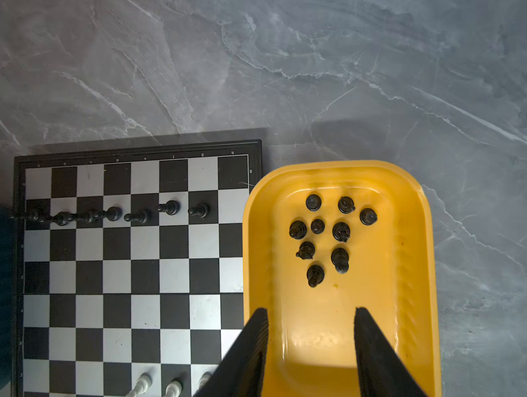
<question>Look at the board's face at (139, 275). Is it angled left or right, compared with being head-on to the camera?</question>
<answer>Left</answer>
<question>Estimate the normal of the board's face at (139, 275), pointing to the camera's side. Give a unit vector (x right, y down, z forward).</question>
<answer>x=-0.30, y=-0.02, z=-0.95</answer>
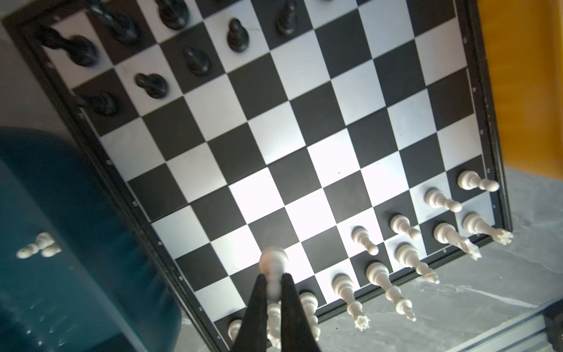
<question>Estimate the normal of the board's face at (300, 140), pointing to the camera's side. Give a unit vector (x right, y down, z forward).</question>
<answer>x=0.11, y=0.22, z=-0.97</answer>
